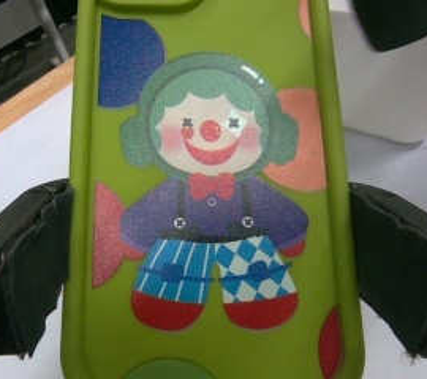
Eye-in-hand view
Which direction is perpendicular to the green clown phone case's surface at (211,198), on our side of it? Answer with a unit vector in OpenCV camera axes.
[0.12, -0.17, -0.98]
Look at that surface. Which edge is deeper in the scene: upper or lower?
Upper.
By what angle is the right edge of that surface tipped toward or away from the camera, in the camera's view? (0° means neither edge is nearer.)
7 deg away.
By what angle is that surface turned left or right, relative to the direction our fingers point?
1 deg right.
